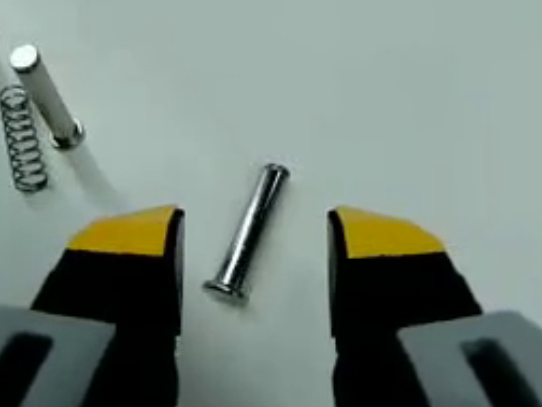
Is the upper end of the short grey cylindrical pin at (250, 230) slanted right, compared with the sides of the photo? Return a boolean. True
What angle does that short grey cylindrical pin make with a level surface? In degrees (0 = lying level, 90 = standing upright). 4 degrees.
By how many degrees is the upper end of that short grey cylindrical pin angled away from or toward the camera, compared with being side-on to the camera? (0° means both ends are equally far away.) 21 degrees away from the camera.
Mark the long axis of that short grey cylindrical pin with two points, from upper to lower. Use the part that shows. (277, 164) and (222, 295)
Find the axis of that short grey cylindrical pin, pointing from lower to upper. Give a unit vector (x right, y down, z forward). (0.32, -0.85, 0.42)
